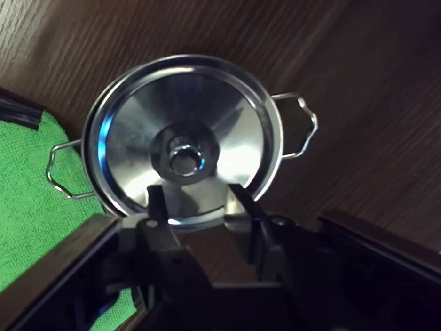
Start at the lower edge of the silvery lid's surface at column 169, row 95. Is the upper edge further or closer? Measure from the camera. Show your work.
Normal (right, down, forward): [0.14, 0.38, -0.91]
Result: Closer.

